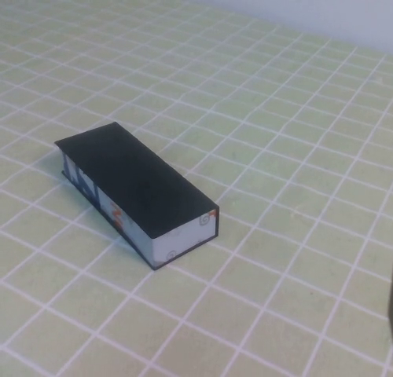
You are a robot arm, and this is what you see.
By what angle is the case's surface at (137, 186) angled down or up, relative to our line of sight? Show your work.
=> Normal (right, down, forward): x=-0.01, y=-0.77, z=-0.64
Result: Up by 51 deg
